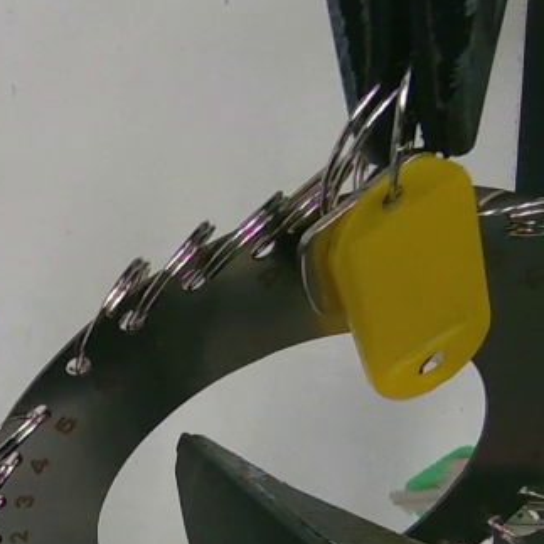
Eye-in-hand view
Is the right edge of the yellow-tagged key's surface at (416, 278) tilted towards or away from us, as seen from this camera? away
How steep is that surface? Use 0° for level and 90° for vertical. 64°
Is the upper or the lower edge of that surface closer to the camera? upper
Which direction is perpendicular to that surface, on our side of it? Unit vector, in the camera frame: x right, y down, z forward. x=0.50, y=0.38, z=-0.78
